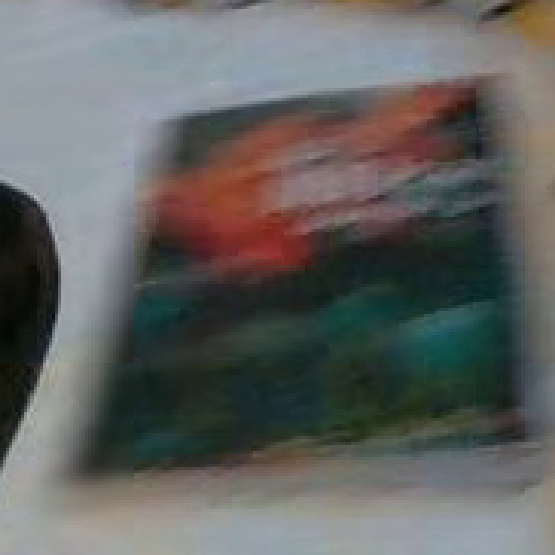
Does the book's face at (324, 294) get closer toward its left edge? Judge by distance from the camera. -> no
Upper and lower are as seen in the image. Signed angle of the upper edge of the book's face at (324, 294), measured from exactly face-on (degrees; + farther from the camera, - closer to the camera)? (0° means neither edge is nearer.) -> 48
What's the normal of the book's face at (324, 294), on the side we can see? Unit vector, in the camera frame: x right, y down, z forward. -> [-0.20, -0.74, -0.64]
